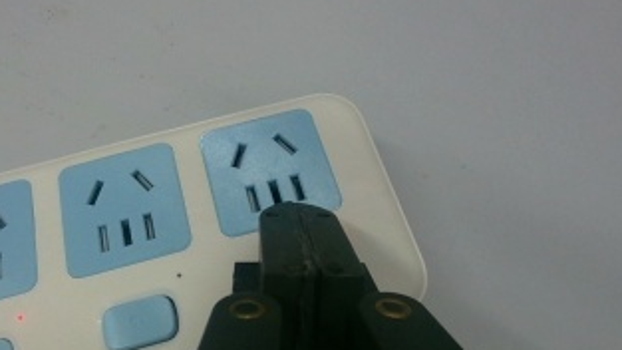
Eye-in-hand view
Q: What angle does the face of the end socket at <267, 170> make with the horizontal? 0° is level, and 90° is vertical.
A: 1 degree.
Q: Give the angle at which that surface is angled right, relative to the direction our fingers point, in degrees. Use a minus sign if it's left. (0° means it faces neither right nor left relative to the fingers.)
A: -4
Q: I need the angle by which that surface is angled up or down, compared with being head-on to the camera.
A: 28 degrees up.
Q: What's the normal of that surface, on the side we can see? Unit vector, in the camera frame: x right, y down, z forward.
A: (0.07, -0.46, -0.89)
